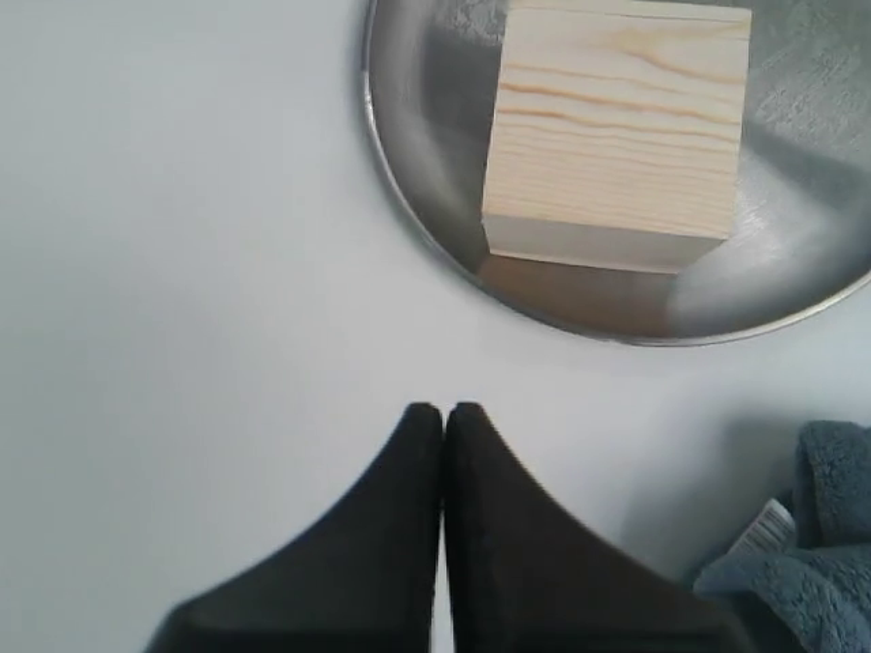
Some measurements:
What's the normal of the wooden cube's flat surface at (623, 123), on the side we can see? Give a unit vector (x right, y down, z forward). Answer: (-0.10, -0.07, -0.99)
